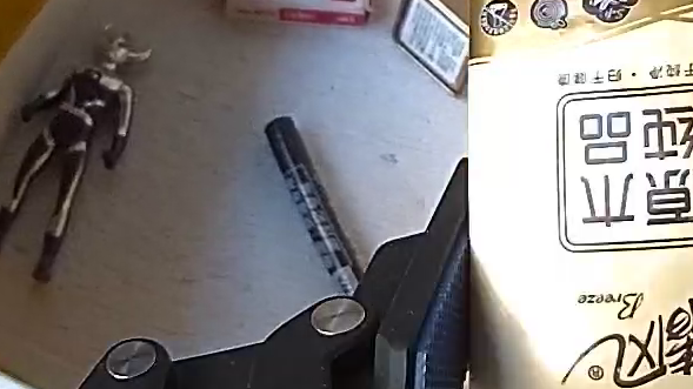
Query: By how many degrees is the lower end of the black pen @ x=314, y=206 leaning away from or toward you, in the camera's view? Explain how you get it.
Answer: Ends: lower x=356, y=292; upper x=275, y=117
Axis, upper to lower (right, down, forward): (0.40, 0.85, -0.34)
Result: 20° toward
